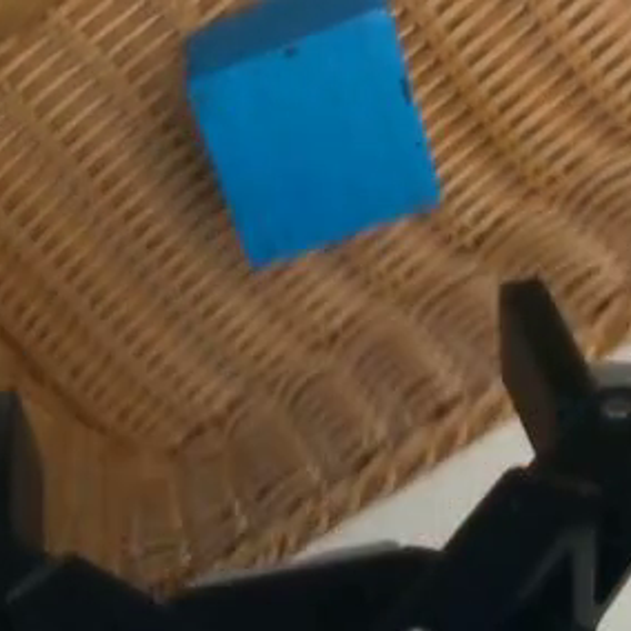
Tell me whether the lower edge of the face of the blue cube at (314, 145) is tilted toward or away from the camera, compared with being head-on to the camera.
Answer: away
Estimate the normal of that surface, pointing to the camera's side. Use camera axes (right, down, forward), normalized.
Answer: [0.03, 0.45, -0.89]
